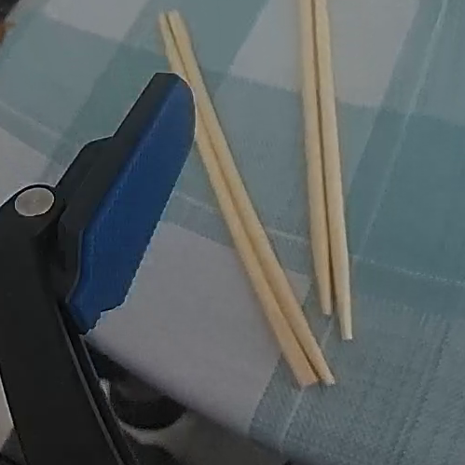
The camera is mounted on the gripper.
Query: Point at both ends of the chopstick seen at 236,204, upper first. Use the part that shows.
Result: 170,10 and 320,388
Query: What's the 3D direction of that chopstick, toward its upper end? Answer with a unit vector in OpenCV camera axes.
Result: [-0.30, -0.85, 0.44]
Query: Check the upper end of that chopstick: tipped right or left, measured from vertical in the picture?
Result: left
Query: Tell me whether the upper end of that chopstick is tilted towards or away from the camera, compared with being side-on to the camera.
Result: away
